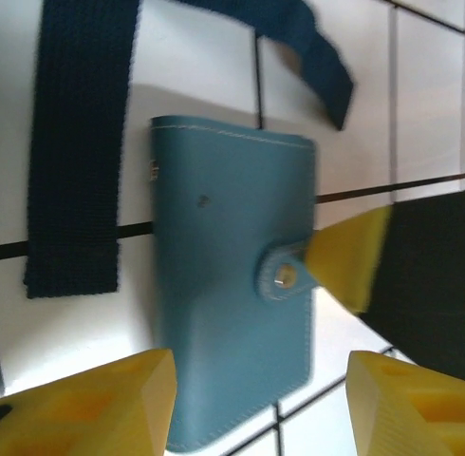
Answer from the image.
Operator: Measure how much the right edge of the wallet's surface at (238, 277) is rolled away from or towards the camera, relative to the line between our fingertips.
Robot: 42° away
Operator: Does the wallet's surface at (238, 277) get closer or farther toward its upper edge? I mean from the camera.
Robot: Closer
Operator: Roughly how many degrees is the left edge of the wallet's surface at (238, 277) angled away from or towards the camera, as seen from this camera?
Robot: 40° towards
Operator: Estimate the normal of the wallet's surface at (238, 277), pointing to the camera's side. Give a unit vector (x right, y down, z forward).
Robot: [0.62, 0.08, -0.78]
